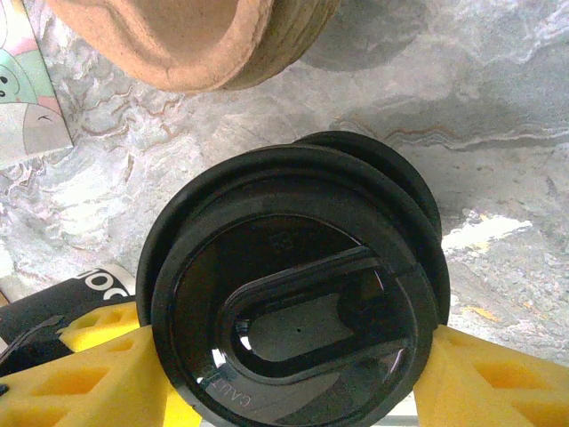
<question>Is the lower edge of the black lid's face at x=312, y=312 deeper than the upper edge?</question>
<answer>yes</answer>
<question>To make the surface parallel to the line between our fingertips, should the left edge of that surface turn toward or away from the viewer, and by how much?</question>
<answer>turn it 6° toward the viewer</answer>
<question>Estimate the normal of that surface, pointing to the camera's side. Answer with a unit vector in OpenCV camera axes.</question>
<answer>(-0.11, 0.21, -0.97)</answer>
